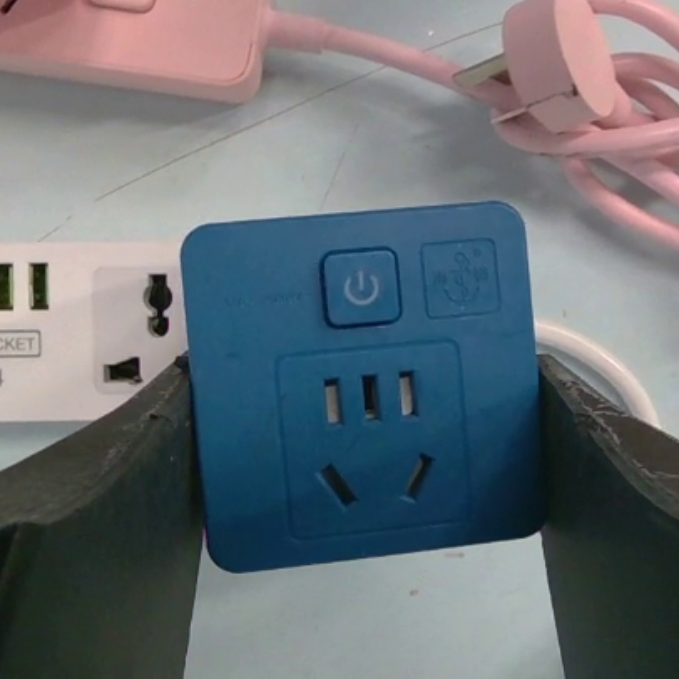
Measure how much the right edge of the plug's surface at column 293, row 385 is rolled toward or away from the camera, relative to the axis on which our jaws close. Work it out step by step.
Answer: Normal (right, down, forward): [0.02, 0.04, -1.00]
Line between the fingertips: [1.00, 0.00, -0.07]
Result: Away by 5°
